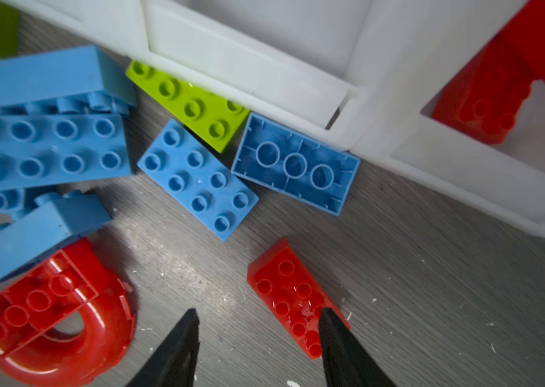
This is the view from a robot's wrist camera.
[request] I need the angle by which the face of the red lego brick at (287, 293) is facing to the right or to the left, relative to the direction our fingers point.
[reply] right by 5°
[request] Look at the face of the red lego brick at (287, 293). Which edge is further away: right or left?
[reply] right
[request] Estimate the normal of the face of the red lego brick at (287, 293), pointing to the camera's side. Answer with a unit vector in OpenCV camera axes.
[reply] (0.13, 0.04, -0.99)
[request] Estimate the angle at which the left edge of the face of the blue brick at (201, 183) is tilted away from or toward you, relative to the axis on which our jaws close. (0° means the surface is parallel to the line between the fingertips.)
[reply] 0°
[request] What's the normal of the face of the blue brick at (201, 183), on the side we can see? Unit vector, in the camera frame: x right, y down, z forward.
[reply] (0.06, 0.09, -0.99)
